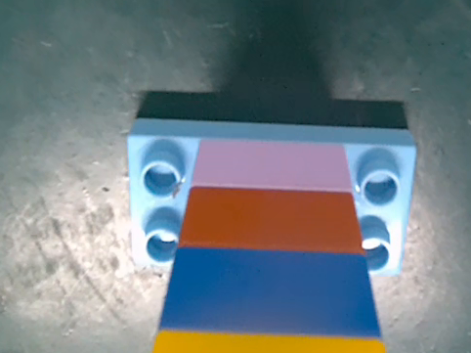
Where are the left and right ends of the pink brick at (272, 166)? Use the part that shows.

(193, 162) and (351, 169)

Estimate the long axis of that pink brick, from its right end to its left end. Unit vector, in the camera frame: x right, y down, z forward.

[-1.00, -0.04, -0.01]

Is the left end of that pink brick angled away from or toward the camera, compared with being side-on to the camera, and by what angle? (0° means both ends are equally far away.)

4° toward

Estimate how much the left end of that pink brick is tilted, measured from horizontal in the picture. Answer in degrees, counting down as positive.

-2

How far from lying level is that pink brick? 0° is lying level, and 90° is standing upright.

0°

